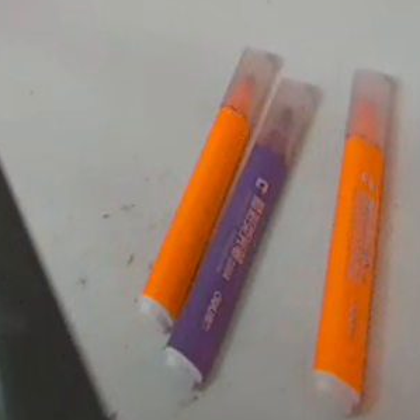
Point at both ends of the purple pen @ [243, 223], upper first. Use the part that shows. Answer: [301, 79] and [181, 378]
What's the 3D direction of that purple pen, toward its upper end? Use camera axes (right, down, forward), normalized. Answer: (0.43, -0.77, 0.47)
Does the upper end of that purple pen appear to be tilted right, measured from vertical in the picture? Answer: yes
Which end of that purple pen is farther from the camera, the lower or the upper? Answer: upper
